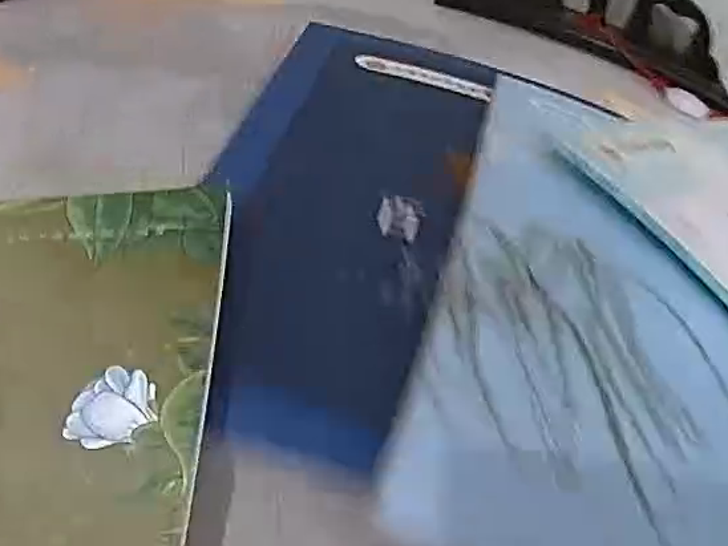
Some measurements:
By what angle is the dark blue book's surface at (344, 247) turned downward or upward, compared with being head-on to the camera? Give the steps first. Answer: Normal (right, down, forward): [0.11, -0.79, -0.61]
Result: 54 degrees up
